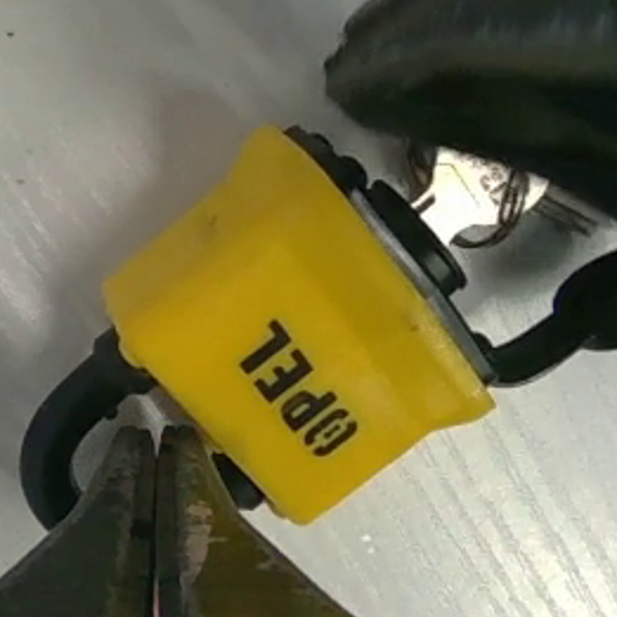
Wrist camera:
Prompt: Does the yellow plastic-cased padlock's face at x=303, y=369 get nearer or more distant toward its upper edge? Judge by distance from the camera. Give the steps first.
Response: Normal (right, down, forward): [0.19, 0.34, -0.92]
Result: Nearer

